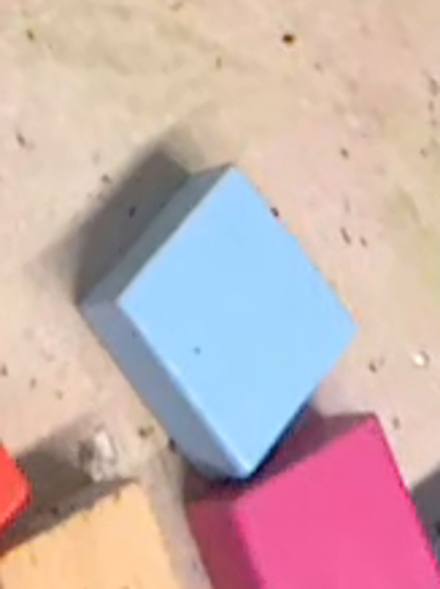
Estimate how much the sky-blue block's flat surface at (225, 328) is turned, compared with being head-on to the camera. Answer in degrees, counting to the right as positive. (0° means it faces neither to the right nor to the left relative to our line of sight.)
28
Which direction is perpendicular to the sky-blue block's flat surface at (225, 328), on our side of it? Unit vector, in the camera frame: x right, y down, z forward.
(0.46, -0.12, -0.88)
